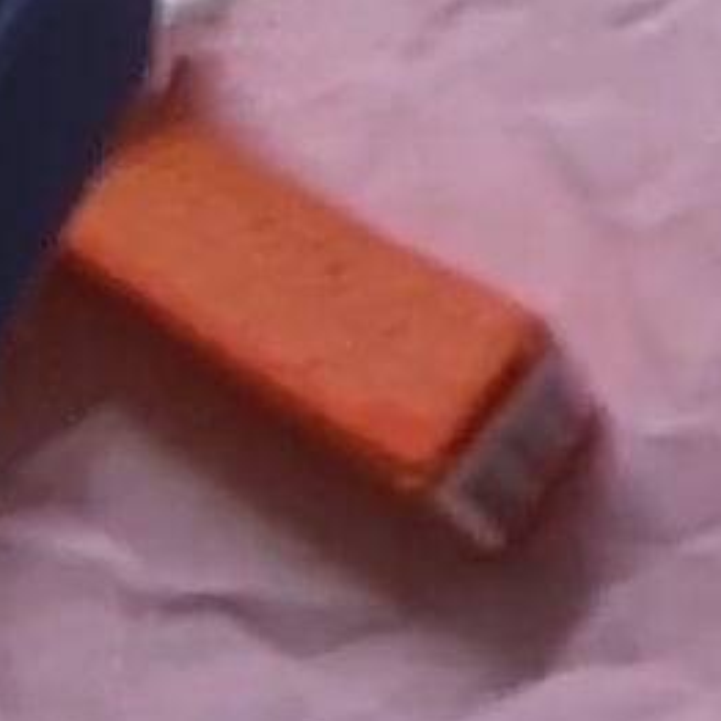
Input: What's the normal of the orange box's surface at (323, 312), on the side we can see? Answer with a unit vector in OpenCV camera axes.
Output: (-0.40, -0.45, -0.80)
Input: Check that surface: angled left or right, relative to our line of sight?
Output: left
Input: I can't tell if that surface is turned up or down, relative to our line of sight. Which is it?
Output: up
